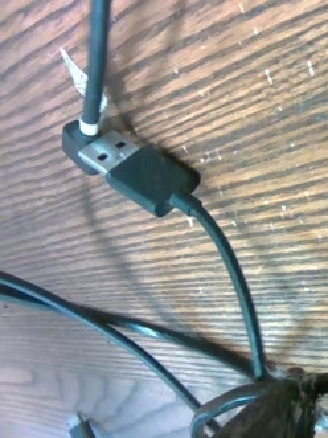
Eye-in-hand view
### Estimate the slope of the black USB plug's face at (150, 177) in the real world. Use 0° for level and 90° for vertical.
55 deg

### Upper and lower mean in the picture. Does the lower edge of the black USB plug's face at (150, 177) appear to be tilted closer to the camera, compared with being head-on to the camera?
yes

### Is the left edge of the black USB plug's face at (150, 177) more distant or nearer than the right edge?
more distant

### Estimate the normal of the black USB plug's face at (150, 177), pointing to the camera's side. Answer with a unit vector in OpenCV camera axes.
[-0.35, -0.34, -0.87]

